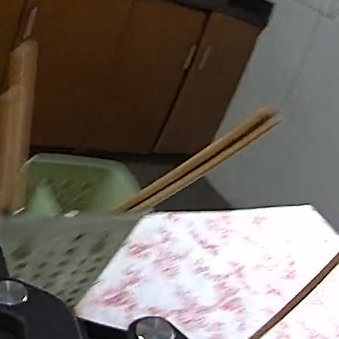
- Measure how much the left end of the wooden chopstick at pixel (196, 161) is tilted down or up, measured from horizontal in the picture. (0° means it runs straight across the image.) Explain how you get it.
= Ends: left (115, 211); right (274, 105)
Result: 34° down
